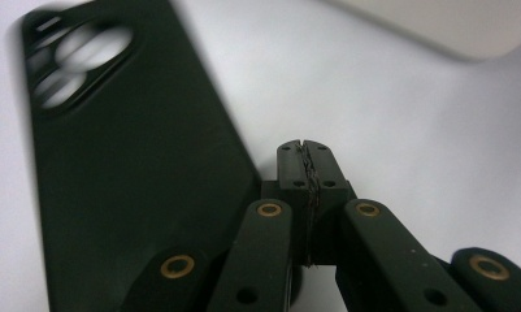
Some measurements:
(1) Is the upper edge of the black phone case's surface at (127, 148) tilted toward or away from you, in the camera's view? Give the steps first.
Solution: Normal (right, down, forward): [-0.06, -0.33, -0.94]
Result: Away
